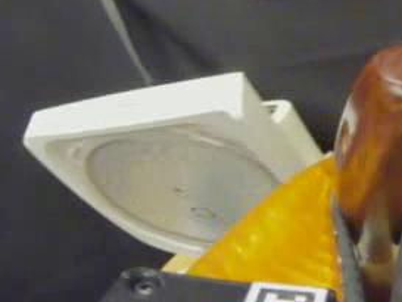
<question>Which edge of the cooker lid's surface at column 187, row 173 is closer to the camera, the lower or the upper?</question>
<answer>the upper edge</answer>
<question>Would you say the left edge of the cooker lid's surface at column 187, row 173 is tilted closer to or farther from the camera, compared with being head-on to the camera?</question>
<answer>farther from the camera</answer>
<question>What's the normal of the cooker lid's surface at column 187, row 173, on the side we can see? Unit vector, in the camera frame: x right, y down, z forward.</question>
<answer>[-0.23, 0.78, -0.58]</answer>
